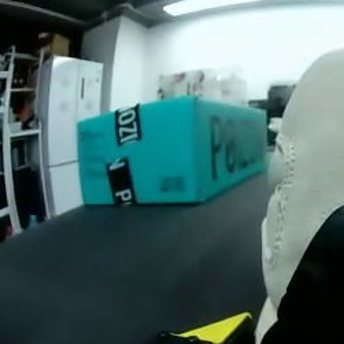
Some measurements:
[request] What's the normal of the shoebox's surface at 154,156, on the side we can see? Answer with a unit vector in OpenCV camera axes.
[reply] [-0.52, 0.16, -0.84]
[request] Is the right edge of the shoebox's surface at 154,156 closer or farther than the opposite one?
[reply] closer
